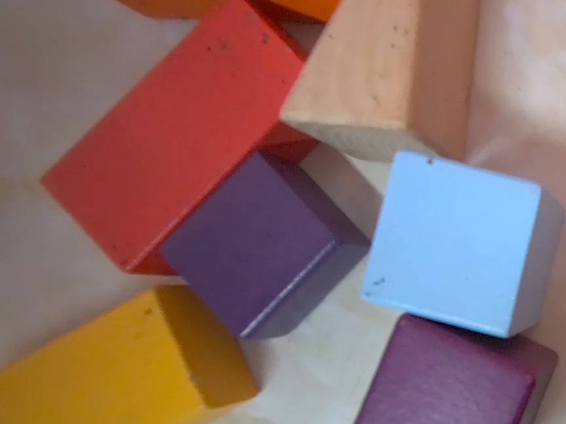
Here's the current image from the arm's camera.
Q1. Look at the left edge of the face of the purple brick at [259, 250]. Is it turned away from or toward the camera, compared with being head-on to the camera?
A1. Away.

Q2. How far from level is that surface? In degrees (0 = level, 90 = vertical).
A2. 1°.

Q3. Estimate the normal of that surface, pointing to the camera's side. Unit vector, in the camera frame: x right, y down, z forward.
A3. x=-0.60, y=-0.13, z=-0.79

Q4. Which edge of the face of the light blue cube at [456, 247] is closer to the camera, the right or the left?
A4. Right.

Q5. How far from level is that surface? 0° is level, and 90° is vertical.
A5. 2°.

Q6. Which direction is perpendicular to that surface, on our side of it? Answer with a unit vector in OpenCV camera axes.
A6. x=-0.61, y=-0.13, z=-0.78

